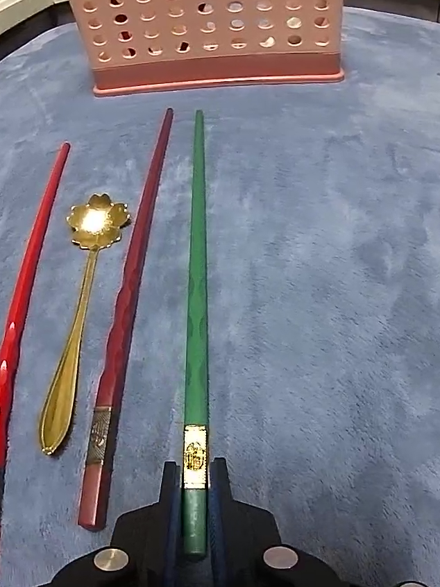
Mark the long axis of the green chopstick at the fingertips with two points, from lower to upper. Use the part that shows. [195, 557] and [199, 110]
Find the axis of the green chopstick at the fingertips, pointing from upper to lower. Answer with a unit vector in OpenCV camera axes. [0.02, 0.77, -0.64]
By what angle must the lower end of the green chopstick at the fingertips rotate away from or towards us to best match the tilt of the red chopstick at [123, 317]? 0 deg
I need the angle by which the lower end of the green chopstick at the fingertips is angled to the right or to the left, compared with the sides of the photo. 0 deg
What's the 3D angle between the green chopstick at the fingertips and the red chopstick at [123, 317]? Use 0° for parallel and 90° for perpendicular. 3 deg
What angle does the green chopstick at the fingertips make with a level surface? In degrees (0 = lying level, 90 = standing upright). 1 deg
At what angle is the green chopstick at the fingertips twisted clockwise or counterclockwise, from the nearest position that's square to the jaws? Clockwise by 1 deg
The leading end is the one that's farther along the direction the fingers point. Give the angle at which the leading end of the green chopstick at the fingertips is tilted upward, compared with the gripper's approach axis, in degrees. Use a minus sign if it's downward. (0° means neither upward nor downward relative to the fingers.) 46
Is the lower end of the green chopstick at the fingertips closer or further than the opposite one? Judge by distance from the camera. Closer
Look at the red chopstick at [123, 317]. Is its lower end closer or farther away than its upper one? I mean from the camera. Closer
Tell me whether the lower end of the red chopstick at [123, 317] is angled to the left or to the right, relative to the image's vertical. To the left
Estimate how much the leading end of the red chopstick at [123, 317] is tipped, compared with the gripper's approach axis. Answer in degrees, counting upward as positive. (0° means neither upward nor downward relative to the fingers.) 46
